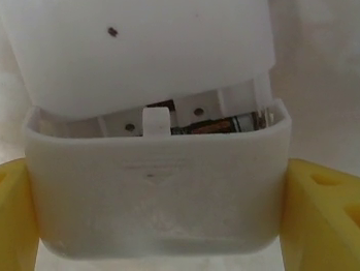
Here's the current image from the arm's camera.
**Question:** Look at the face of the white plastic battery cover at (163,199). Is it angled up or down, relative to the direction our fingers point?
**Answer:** up

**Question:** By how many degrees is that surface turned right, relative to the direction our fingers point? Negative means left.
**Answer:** 1

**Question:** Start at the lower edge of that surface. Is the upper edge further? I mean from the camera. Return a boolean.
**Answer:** false

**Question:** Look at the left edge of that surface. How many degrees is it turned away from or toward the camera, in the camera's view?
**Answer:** 2° toward the camera

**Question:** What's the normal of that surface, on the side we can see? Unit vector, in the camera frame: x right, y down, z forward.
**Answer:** x=0.07, y=0.53, z=-0.84

